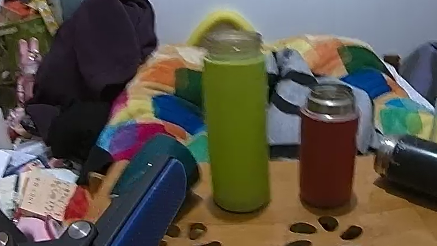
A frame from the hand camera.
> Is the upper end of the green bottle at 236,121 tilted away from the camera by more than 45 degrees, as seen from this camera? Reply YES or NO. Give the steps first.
Ends: upper 237,30; lower 240,212
Axis, lower to upper (right, down, forward): x=-0.02, y=-0.92, z=-0.38
Result: NO
